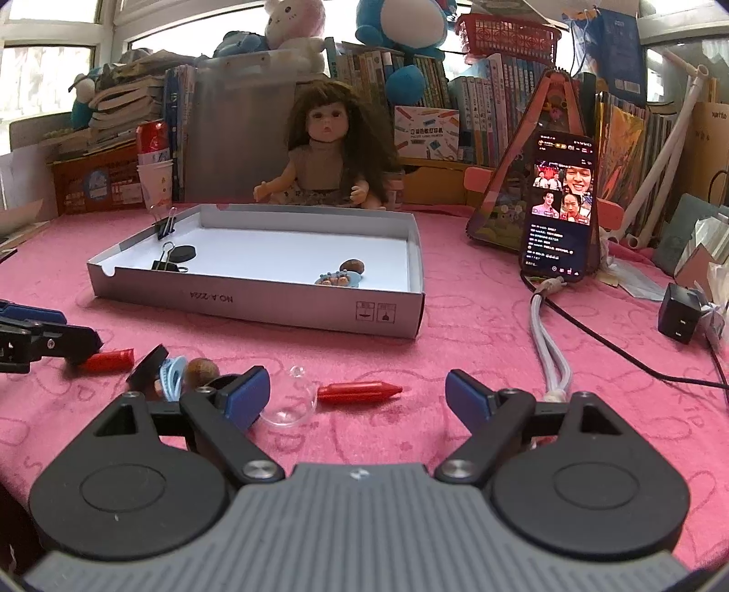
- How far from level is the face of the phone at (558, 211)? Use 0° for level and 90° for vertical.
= 72°
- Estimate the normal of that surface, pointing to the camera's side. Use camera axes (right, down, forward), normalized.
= [-0.50, 0.07, -0.86]
